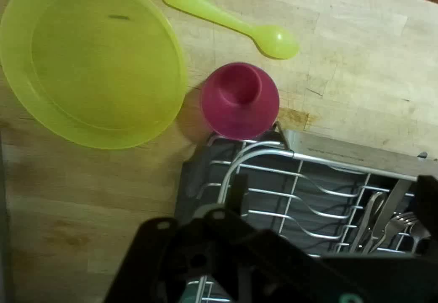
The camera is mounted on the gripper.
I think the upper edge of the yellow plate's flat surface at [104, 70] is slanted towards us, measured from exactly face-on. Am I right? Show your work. Normal (right, down, forward): x=-0.04, y=0.40, z=-0.92
Result: Yes.
